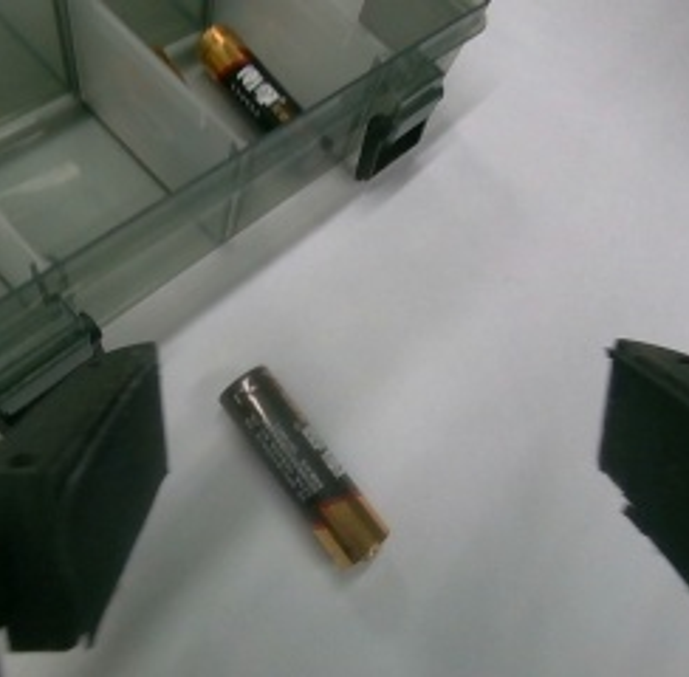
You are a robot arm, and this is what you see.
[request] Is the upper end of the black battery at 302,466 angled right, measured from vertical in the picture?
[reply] no
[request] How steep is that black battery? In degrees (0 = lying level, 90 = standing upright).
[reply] 2 degrees
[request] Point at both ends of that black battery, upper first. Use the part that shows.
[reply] 239,377 and 369,559
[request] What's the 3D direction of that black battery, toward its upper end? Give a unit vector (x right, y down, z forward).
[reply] [-0.60, -0.78, 0.17]
